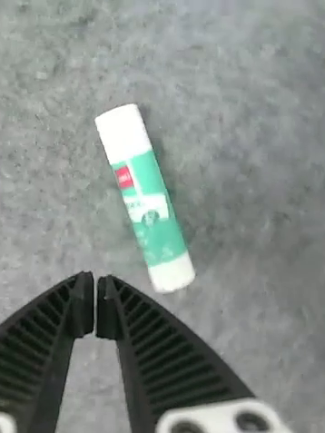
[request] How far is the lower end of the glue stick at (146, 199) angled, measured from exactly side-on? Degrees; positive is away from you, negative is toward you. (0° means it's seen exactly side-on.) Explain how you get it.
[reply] Ends: lower (179, 289); upper (113, 109)
Axis, upper to lower (right, down, forward): (0.34, 0.94, 0.10)
Result: 3
